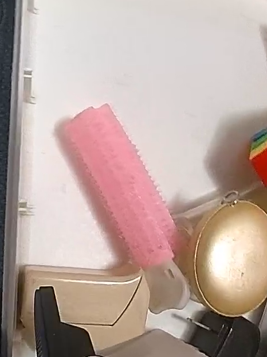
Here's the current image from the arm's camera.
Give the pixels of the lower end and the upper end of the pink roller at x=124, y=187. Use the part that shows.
x=162, y=265 and x=82, y=111
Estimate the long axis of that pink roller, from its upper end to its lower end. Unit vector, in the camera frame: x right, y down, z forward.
(0.47, 0.88, -0.02)
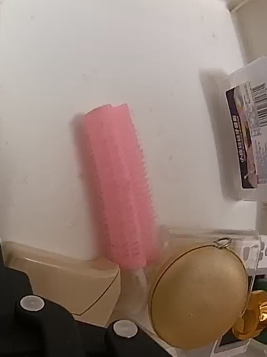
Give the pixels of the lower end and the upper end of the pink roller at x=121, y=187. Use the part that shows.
x=130, y=269 and x=104, y=105
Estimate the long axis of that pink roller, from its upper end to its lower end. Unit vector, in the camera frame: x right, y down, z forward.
(0.18, 0.98, -0.01)
